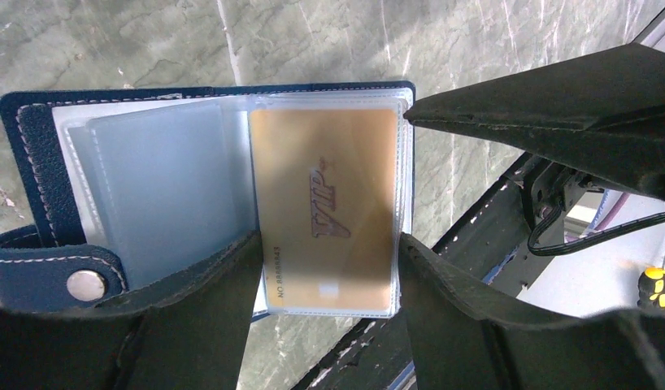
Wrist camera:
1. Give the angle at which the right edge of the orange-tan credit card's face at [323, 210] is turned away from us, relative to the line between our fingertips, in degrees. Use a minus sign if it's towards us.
-3
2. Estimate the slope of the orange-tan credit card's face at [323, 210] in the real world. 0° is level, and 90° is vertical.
38 degrees
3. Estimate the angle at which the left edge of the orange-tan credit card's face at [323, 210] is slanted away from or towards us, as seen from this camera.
7 degrees away
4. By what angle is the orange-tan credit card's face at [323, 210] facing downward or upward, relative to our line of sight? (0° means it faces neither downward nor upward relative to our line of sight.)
20 degrees down
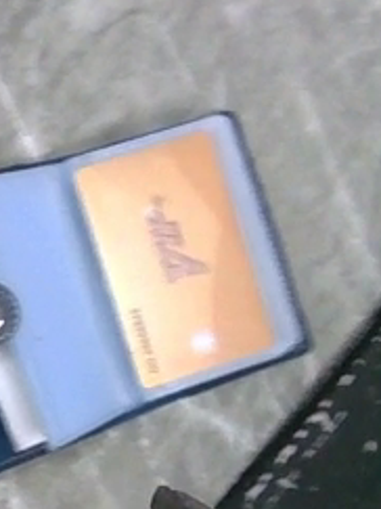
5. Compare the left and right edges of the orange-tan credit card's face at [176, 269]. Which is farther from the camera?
right
